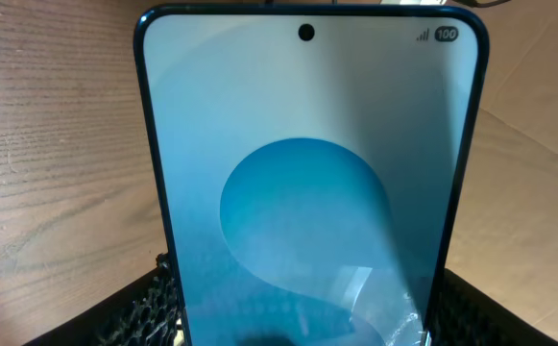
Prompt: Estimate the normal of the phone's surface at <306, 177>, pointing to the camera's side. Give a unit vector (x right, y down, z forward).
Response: (-0.11, 0.30, -0.95)

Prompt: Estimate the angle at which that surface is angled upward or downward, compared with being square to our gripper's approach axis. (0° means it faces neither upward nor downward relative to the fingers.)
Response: 9° upward

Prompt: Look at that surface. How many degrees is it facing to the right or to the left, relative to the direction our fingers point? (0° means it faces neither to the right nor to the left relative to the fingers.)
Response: 1° to the left

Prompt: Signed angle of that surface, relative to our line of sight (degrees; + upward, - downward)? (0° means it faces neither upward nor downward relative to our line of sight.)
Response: -18

